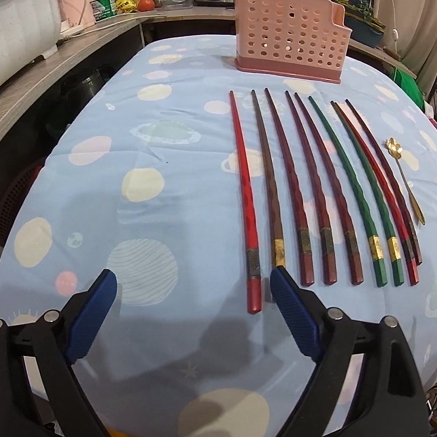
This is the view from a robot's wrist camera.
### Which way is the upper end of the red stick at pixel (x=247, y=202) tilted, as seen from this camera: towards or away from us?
away from us

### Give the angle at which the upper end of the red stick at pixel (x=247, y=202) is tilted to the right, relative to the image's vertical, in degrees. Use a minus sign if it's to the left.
-6

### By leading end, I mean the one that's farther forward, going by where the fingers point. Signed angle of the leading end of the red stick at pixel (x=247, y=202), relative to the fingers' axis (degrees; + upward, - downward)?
43

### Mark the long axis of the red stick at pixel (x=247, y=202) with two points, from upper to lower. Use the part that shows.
(x=230, y=91) and (x=254, y=314)

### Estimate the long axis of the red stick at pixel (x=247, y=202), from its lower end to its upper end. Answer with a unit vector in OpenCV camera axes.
x=-0.02, y=-0.87, z=0.49

